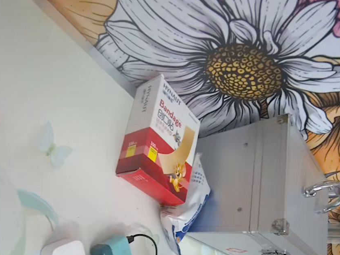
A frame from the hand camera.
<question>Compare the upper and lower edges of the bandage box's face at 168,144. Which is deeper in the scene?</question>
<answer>the upper edge</answer>
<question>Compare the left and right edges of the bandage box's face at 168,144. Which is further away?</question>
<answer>the right edge</answer>
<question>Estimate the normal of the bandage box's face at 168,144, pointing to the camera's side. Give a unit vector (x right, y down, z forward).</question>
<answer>x=0.79, y=-0.22, z=-0.58</answer>
